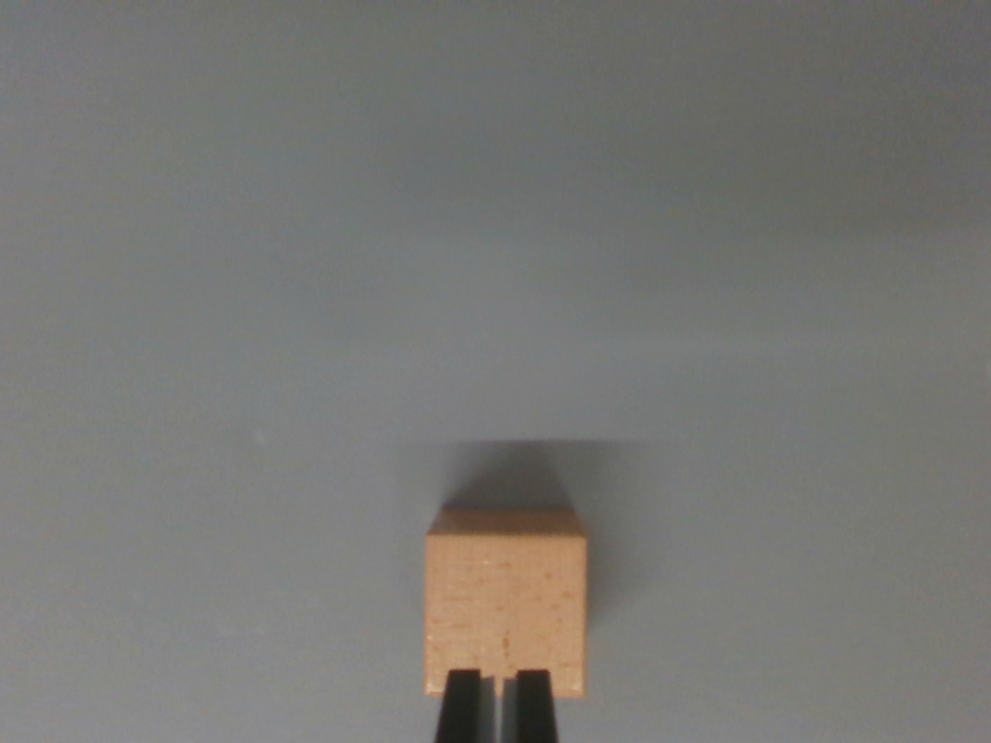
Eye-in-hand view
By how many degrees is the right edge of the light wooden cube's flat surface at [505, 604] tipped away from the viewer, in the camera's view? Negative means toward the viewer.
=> 0
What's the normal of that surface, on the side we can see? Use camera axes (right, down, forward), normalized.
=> [-0.01, 0.01, -1.00]
